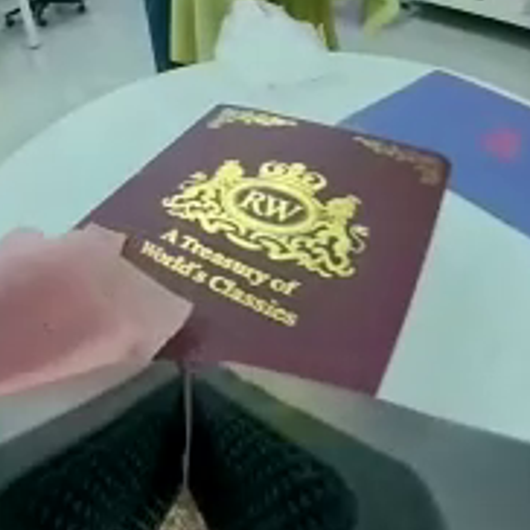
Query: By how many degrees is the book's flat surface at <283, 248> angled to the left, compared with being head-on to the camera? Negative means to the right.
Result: 0
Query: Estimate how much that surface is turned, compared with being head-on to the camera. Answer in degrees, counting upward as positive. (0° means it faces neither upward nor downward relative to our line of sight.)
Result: 42
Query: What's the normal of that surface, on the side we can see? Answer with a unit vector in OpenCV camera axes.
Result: (-0.02, -0.65, -0.76)
